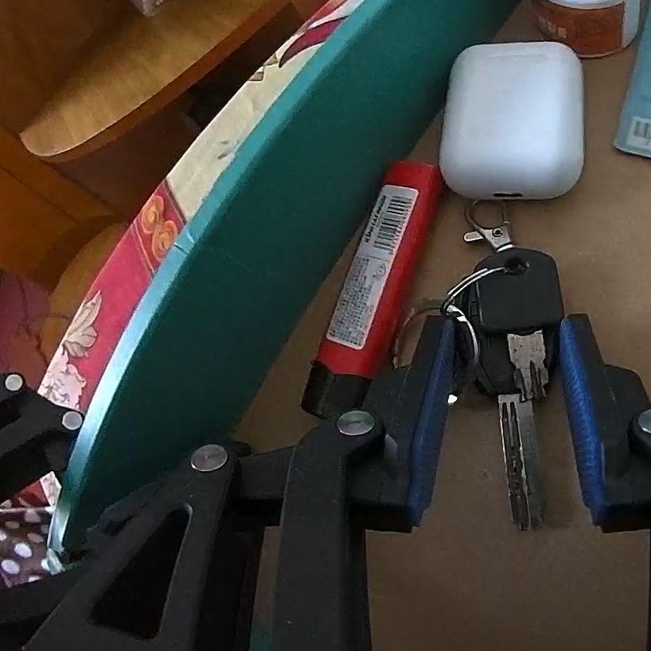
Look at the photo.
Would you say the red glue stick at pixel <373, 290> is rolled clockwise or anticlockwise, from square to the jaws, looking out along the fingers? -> Clockwise
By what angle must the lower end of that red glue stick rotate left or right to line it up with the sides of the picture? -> Turn it 20° right
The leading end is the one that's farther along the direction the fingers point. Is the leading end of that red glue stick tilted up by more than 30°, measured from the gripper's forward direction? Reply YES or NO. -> YES
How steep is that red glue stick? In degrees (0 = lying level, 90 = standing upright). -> 0°
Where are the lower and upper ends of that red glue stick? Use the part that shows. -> <330, 421> and <422, 161>
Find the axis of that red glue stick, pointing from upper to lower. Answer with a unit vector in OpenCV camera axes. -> x=-0.35, y=0.94, z=-0.04
